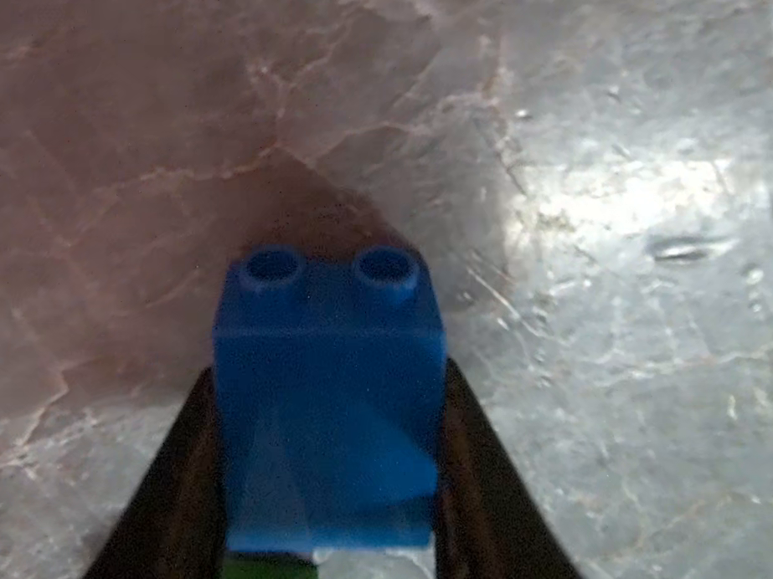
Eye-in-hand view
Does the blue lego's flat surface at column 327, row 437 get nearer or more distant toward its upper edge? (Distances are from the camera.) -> nearer
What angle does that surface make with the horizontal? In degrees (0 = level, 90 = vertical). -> 5°
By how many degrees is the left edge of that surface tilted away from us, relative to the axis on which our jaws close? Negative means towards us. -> 2
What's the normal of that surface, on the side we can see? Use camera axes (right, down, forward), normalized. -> x=0.06, y=0.52, z=-0.85
